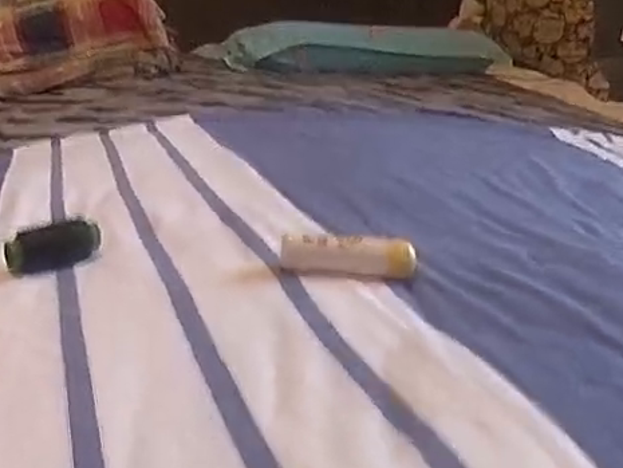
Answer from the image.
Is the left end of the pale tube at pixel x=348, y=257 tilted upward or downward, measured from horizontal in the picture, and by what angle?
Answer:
Up by 5°.
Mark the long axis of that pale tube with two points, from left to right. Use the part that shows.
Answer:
x=279, y=252 and x=417, y=264
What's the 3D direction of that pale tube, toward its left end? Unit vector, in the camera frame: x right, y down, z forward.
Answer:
x=-1.00, y=-0.08, z=0.03
